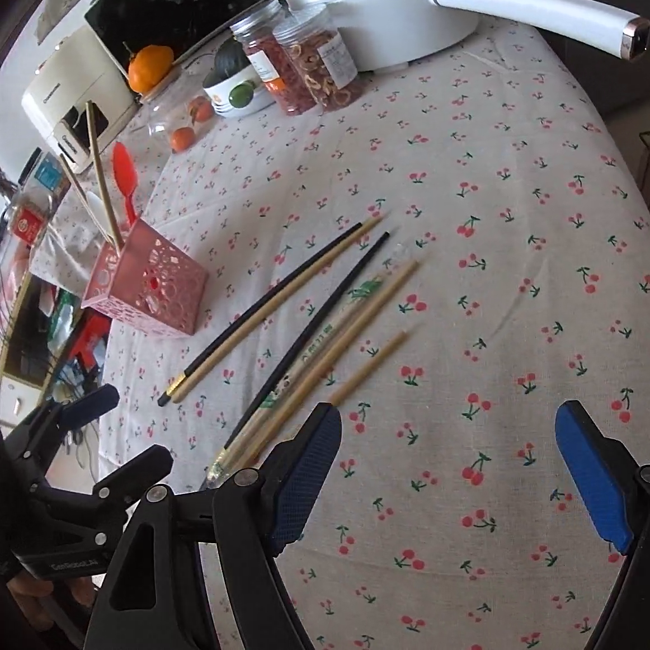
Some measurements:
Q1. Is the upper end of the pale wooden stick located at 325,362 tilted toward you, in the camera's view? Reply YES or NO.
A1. YES

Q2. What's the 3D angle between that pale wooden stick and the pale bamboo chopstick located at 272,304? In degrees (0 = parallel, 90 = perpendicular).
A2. 12°.

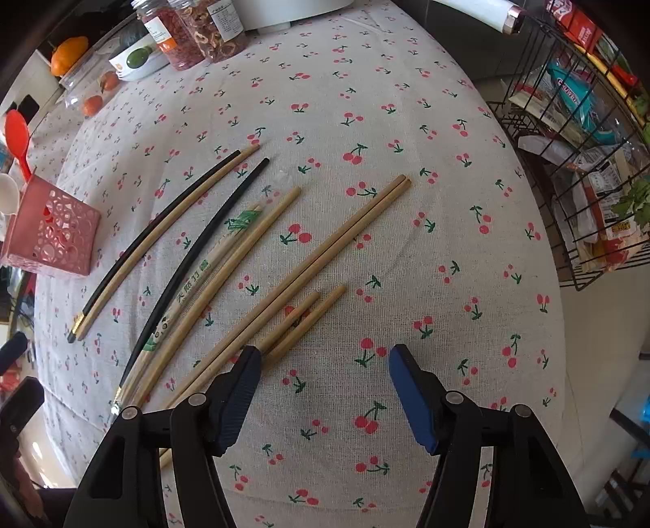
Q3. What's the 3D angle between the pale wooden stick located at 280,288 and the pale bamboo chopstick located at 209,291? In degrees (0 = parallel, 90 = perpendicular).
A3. 6°.

